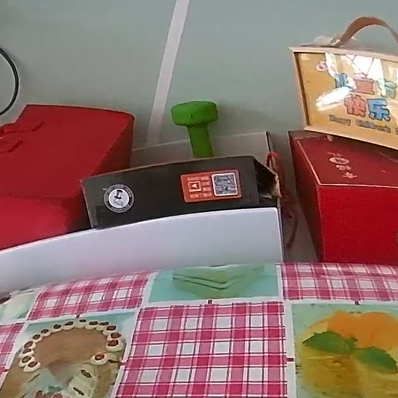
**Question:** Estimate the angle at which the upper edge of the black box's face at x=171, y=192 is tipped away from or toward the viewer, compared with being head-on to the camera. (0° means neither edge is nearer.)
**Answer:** Toward by 4°

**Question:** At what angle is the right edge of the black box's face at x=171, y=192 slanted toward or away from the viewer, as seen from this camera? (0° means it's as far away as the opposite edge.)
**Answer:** Toward by 6°

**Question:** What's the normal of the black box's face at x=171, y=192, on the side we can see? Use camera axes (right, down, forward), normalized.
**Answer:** (-0.04, 0.08, -1.00)

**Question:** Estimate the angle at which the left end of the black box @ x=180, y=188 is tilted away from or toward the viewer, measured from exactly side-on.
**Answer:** Away by 5°

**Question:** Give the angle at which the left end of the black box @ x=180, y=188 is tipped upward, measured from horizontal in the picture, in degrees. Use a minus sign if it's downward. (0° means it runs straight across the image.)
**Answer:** -8

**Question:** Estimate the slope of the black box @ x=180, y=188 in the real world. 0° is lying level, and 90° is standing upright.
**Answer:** 3°

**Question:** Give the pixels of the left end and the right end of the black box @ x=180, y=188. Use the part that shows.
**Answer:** x=86, y=207 and x=276, y=179

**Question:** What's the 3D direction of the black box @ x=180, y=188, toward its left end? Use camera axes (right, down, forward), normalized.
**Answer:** (-0.99, 0.16, 0.05)

